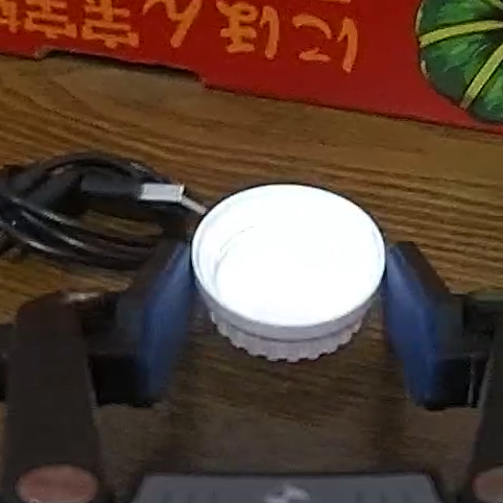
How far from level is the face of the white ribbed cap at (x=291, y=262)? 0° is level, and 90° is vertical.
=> 5 degrees
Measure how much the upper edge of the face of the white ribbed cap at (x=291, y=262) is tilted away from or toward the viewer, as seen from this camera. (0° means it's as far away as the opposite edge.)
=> 39 degrees away from the viewer
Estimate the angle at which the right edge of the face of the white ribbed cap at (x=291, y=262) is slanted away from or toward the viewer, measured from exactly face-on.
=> 2 degrees toward the viewer
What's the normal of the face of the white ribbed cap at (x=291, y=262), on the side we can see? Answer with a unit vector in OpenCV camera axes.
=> [-0.07, -0.64, -0.76]
